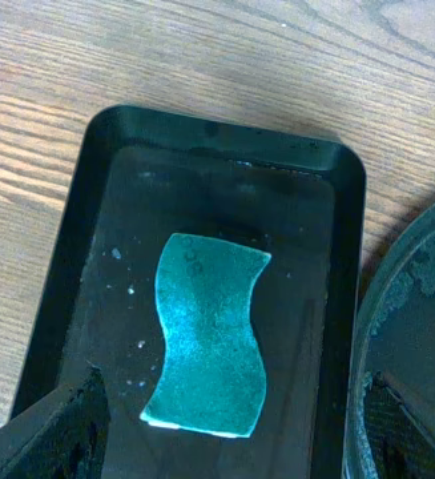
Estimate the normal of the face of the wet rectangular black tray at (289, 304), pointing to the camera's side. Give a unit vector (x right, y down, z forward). [0.04, -0.26, -0.96]
